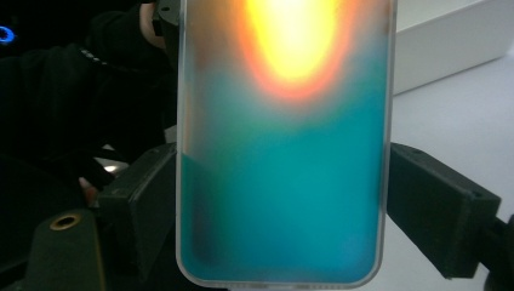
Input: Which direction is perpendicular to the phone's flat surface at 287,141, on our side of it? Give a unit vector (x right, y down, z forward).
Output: x=0.02, y=-0.04, z=-1.00
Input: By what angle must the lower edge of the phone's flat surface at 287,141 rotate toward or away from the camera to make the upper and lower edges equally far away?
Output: Turn it 3 degrees away from the camera.
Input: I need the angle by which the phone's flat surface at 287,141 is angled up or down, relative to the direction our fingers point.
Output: 20 degrees up.
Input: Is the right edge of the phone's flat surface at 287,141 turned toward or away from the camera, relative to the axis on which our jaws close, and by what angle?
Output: 1 degree away.
